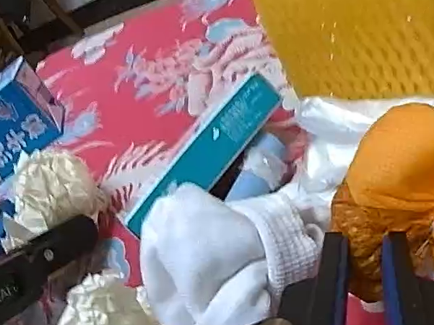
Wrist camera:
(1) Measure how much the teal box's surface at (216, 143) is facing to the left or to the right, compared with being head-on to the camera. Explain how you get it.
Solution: Normal (right, down, forward): (0.28, -0.05, -0.96)
Result: 16 degrees to the right
